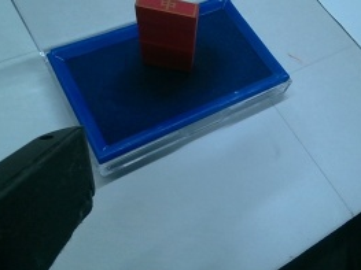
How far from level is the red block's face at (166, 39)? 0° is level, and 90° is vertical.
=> 90°.
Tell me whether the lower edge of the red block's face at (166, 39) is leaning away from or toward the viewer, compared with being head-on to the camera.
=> Away.
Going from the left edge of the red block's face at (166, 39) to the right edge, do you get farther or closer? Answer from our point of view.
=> Closer.
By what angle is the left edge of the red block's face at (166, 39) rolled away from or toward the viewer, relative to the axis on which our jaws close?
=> Away by 7°.
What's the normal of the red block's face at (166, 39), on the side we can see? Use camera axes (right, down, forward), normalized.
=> [-0.18, 0.87, -0.46]
